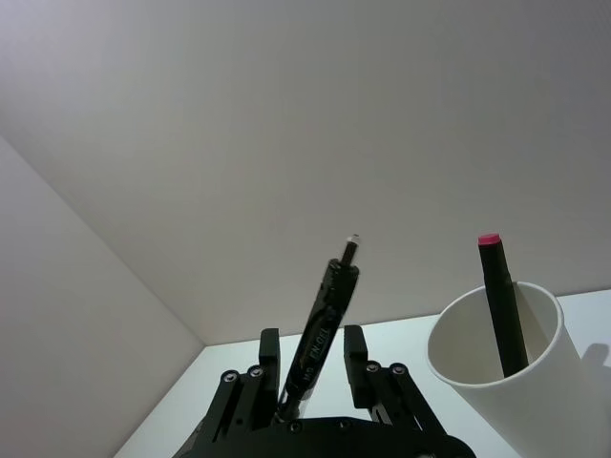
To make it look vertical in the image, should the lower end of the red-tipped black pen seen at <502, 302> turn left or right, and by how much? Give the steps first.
Ends: lower <518, 376>; upper <487, 234>
Result: turn it left by 12 degrees
